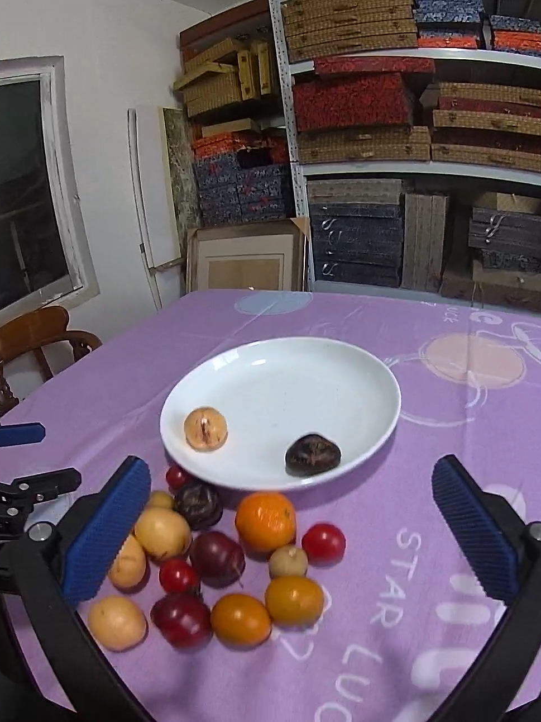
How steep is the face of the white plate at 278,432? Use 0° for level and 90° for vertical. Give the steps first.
Normal (right, down, forward): x=-0.14, y=-0.87, z=-0.48
Up: x=-0.13, y=-0.86, z=-0.49
Result: 1 deg

